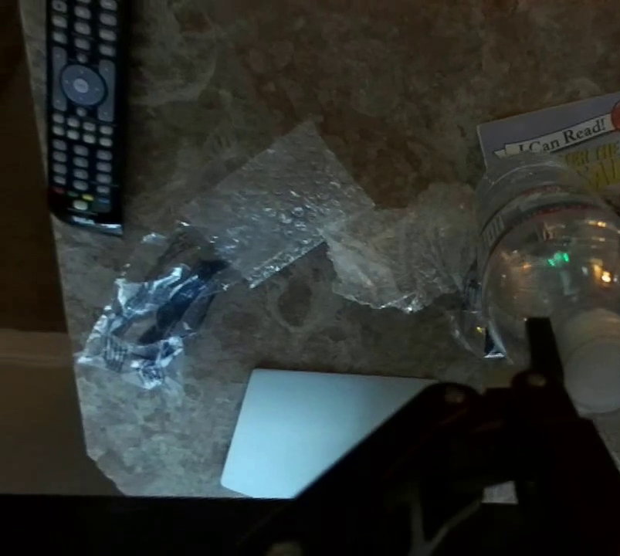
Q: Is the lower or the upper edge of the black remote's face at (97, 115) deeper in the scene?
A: Lower
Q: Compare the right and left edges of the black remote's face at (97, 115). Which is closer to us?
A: Right
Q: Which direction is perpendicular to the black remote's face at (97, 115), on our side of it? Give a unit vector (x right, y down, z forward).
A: (-0.19, 0.37, -0.91)
